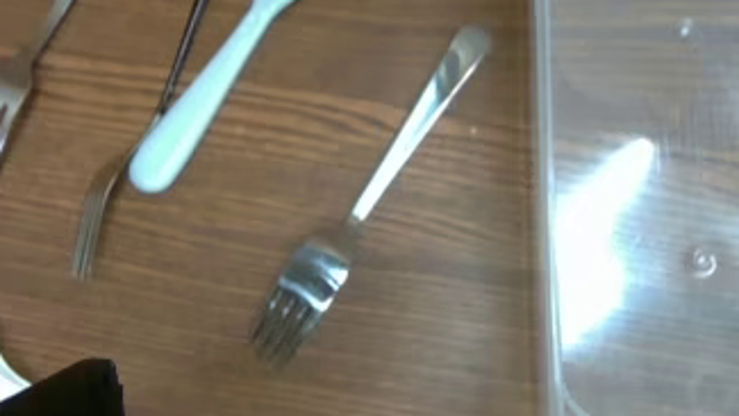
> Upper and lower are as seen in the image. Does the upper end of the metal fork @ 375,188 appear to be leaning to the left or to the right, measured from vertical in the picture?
right
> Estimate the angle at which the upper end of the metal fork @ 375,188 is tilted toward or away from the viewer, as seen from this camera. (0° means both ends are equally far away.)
8 degrees away
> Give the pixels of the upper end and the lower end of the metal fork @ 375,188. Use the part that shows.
481,28 and 261,358
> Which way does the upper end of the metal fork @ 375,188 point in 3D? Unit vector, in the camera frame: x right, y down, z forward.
[0.55, -0.83, 0.10]
